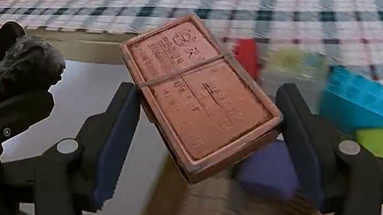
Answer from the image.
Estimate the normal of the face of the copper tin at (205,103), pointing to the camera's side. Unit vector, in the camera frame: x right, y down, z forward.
x=-0.10, y=-0.50, z=-0.86
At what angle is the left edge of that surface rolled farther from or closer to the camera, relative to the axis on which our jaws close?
4 degrees farther
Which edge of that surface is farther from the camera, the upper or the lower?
upper
